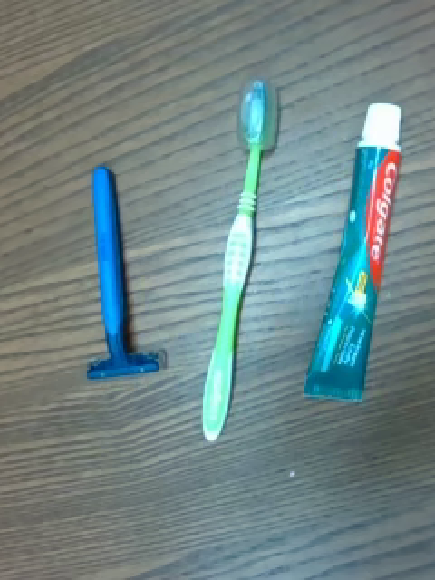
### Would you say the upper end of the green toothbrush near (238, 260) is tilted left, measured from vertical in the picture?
nope

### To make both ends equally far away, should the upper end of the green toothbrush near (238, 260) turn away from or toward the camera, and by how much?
0°

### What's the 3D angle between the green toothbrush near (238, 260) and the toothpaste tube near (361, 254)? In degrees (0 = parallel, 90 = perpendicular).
2°

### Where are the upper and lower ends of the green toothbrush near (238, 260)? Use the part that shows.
(267, 81) and (209, 439)

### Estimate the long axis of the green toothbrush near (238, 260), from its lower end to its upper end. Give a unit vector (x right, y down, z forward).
[0.16, -0.99, -0.06]

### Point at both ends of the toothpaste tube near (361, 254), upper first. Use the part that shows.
(388, 105) and (334, 401)

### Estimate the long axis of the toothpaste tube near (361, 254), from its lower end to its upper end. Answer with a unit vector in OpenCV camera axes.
[0.17, -0.98, -0.09]

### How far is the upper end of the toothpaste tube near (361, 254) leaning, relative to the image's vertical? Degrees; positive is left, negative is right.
-10

